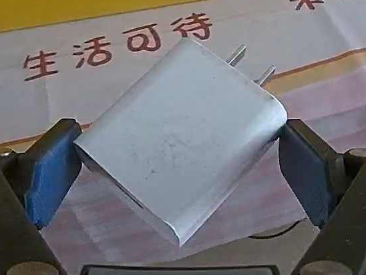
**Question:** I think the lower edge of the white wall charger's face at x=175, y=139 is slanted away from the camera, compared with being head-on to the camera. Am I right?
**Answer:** no

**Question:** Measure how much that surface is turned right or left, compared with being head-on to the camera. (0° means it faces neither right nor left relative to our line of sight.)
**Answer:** 2 degrees right

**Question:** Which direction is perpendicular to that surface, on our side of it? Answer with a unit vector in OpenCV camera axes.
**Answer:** (0.04, -0.36, -0.93)

